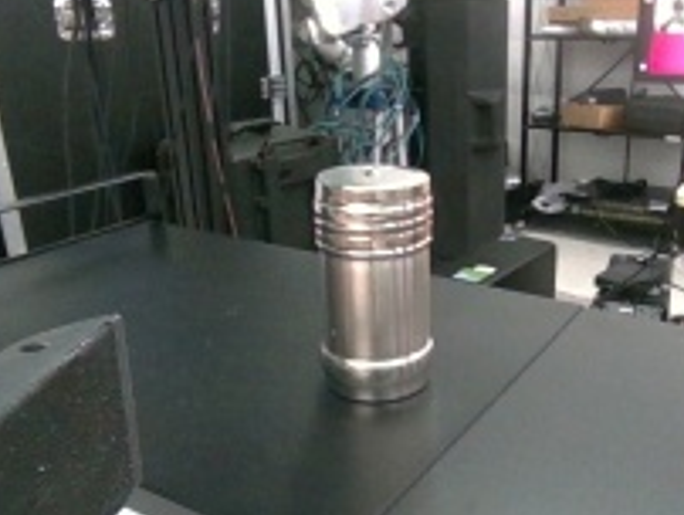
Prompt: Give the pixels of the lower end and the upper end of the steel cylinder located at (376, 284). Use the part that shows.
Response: (381, 400) and (371, 166)

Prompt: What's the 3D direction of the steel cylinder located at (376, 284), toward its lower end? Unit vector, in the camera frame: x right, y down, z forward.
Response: (0.05, 0.95, 0.31)

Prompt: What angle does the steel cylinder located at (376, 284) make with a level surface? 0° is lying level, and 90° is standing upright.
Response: 89 degrees

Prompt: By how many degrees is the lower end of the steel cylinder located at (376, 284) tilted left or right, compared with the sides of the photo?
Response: 2 degrees right

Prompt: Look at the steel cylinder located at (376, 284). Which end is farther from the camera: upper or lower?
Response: the lower end

